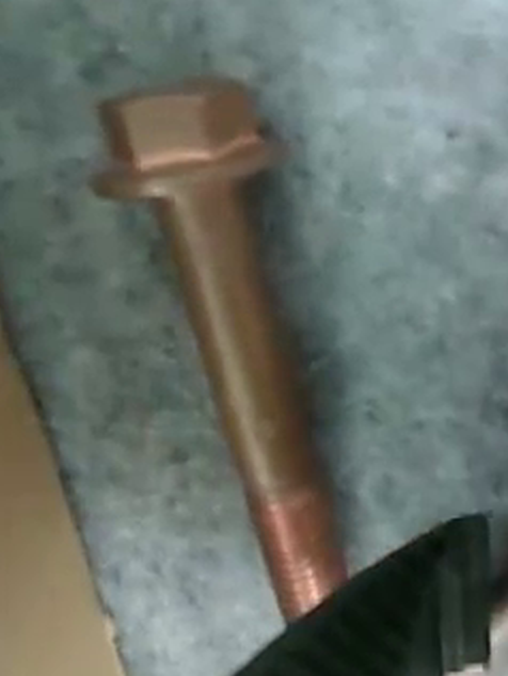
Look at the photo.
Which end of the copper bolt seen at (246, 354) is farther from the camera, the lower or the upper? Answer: The lower end.
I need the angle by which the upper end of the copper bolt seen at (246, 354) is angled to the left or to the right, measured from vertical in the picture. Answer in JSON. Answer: {"direction": "left", "degrees": 17}
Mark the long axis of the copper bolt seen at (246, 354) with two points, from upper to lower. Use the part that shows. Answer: (162, 85) and (323, 606)
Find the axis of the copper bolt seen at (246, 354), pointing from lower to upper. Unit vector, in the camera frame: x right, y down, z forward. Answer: (-0.25, -0.90, -0.36)
